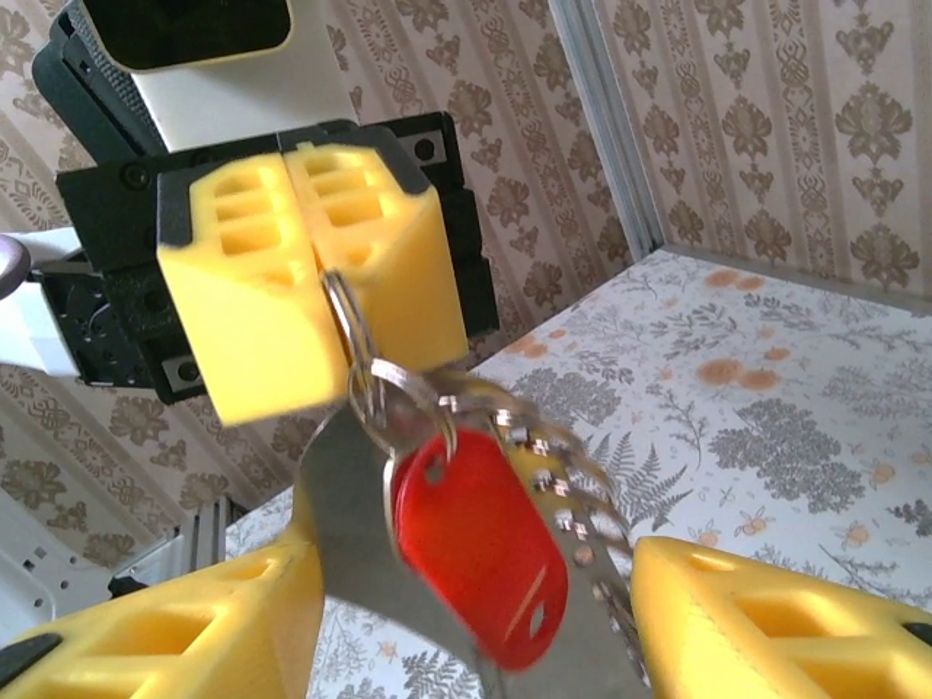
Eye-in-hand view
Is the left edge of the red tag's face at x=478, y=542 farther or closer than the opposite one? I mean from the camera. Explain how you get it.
Normal (right, down, forward): [0.43, 0.00, -0.90]
Result: closer
